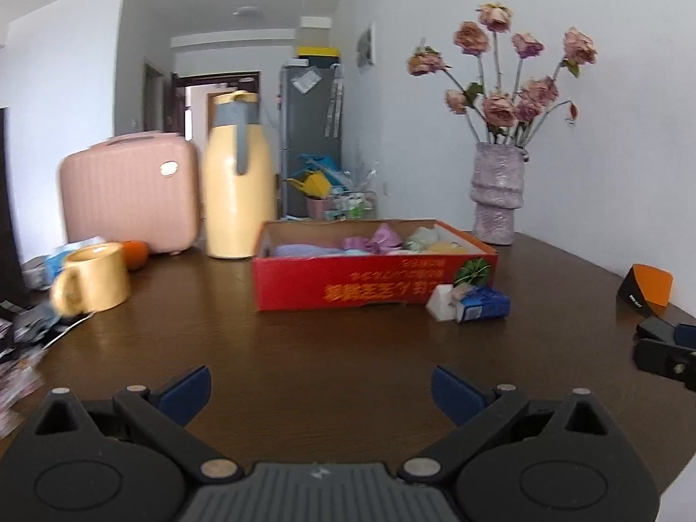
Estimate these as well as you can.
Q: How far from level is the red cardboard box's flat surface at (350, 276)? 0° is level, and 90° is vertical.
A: 87°
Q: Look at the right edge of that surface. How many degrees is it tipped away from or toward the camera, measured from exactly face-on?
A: 11° away
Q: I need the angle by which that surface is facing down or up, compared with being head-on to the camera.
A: 24° down
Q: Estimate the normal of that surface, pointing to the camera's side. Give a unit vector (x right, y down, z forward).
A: x=0.17, y=0.36, z=-0.92
